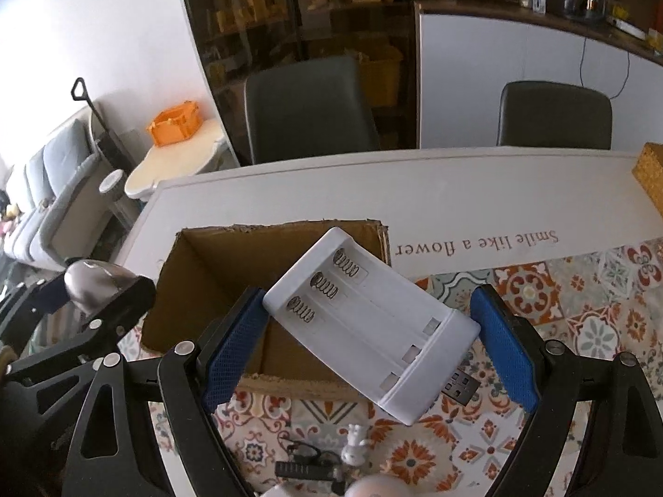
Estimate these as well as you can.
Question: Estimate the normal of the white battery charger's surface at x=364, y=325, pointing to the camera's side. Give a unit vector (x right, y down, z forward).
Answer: [-0.11, -0.47, -0.88]

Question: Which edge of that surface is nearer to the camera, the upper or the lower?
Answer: The lower edge

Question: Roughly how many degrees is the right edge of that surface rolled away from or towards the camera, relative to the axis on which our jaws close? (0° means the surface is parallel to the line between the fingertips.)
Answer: 0°

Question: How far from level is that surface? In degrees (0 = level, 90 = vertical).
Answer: 9°

